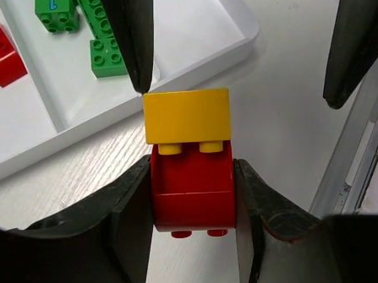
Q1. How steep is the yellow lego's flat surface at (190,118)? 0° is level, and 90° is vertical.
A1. 18°.

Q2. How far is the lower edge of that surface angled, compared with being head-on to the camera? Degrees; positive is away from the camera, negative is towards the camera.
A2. 0

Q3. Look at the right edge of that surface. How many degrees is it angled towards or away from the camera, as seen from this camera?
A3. 4° towards the camera.

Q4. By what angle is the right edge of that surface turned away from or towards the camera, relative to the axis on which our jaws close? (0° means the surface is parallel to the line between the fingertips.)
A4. 1° towards the camera.

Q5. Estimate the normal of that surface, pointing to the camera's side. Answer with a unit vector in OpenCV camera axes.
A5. [-0.08, 0.07, -0.99]

